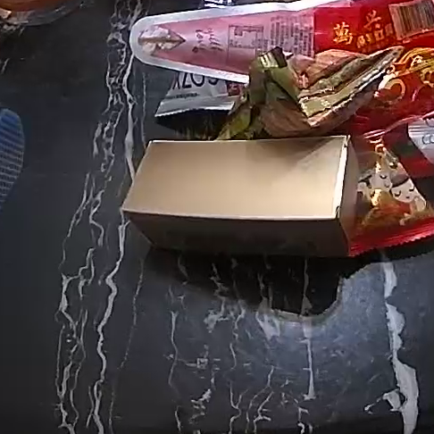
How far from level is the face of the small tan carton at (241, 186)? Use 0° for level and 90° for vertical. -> 16 degrees.
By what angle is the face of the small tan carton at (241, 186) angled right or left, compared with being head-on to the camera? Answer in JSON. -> {"direction": "left", "degrees": 21}
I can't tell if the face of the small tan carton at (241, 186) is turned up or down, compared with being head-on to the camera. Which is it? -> Up.
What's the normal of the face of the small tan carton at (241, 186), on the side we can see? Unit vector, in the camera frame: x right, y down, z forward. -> x=-0.34, y=-0.47, z=-0.82
